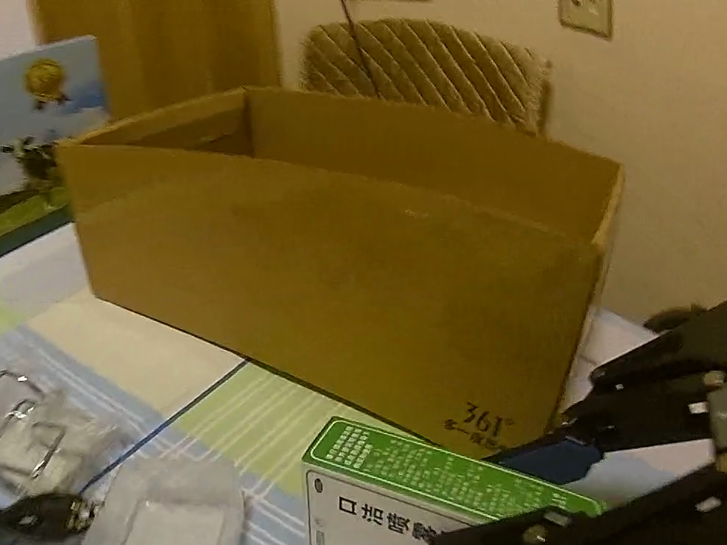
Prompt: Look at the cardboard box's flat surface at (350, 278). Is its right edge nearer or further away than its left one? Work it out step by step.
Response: Normal (right, down, forward): [-0.48, 0.39, -0.78]
Result: nearer

